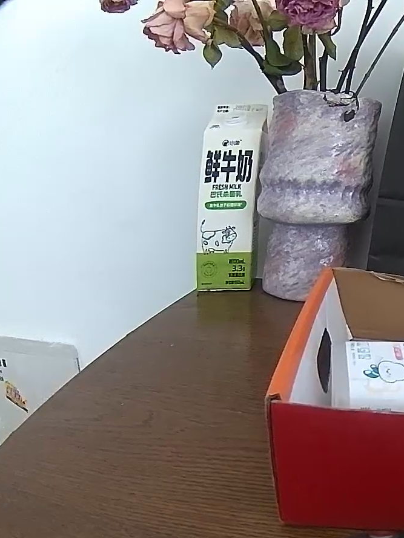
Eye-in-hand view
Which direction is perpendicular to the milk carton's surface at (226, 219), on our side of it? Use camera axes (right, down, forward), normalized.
[-0.25, 0.22, -0.94]

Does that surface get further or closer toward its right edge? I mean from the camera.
Closer

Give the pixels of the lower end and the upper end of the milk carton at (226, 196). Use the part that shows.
(224, 291) and (236, 103)

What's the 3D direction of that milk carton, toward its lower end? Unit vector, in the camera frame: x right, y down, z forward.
[0.05, 0.98, 0.20]

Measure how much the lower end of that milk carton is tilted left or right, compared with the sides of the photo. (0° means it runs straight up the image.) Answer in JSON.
{"direction": "left", "degrees": 4}

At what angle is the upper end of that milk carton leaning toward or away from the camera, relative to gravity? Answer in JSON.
{"direction": "away", "degrees": 2}

